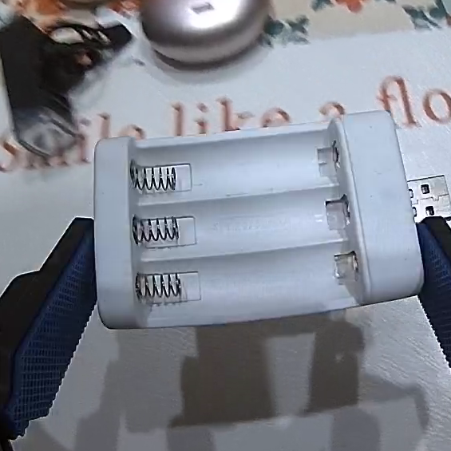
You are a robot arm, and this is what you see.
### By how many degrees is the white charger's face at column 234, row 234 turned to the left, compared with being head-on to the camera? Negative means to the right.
3

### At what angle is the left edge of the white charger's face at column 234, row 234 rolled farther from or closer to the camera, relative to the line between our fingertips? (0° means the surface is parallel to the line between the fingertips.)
0°

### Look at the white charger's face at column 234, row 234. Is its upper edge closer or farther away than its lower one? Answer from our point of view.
farther away

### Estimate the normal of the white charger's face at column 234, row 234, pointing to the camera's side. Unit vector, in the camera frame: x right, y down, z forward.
[-0.06, -0.26, -0.96]

